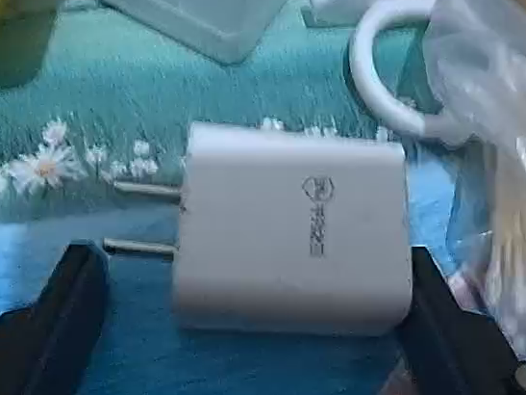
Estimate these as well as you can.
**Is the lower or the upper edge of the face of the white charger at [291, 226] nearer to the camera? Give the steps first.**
Normal (right, down, forward): x=0.05, y=-0.43, z=-0.90
Result: Lower

